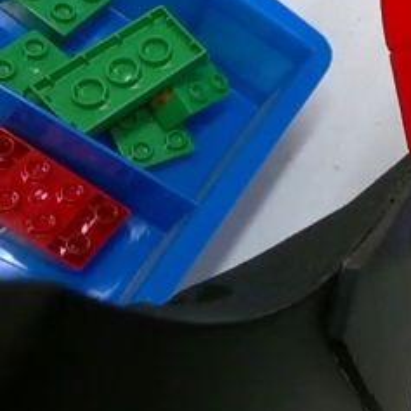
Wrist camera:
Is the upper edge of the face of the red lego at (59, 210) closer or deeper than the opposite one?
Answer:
Deeper.
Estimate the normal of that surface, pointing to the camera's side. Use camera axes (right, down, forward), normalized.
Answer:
(0.27, -0.14, -0.95)
